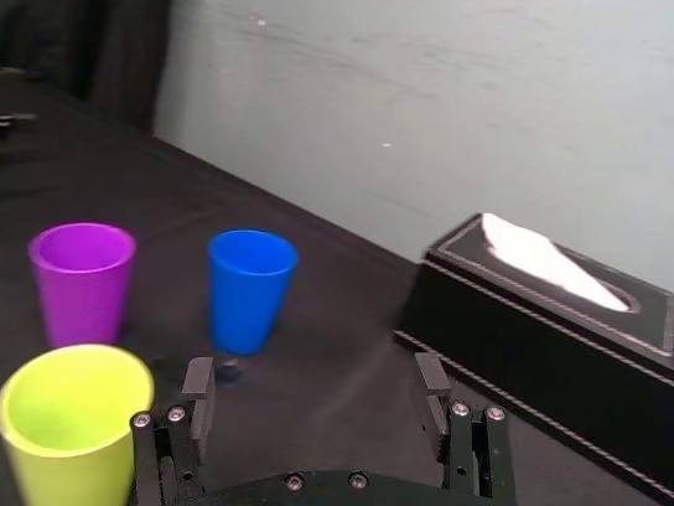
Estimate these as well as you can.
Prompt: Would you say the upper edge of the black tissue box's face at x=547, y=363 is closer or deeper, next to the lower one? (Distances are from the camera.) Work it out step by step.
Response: Normal (right, down, forward): [-0.56, 0.31, -0.77]
Result: closer

